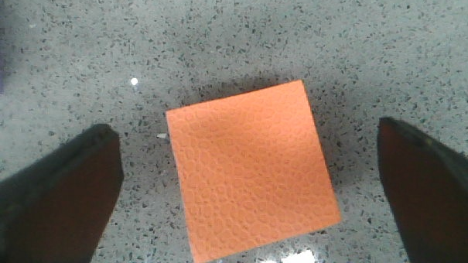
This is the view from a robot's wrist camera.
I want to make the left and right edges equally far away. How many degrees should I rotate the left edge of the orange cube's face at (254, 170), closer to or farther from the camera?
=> turn it farther from the camera by 3°
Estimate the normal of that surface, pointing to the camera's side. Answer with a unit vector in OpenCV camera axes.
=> x=0.00, y=-0.11, z=-0.99
